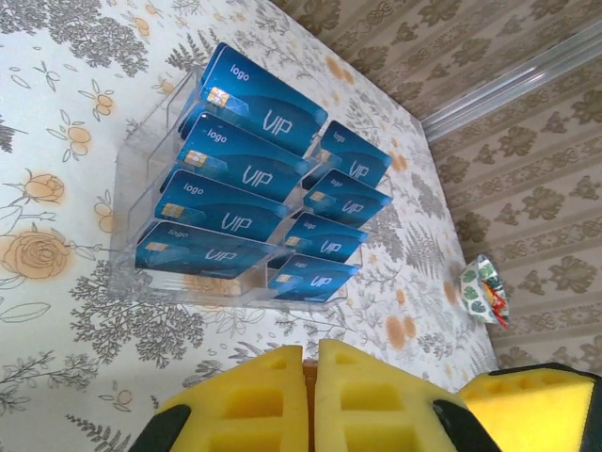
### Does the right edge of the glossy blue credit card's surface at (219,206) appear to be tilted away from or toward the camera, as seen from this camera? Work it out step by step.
Normal (right, down, forward): x=0.46, y=0.62, z=-0.63
Result: Away from the camera

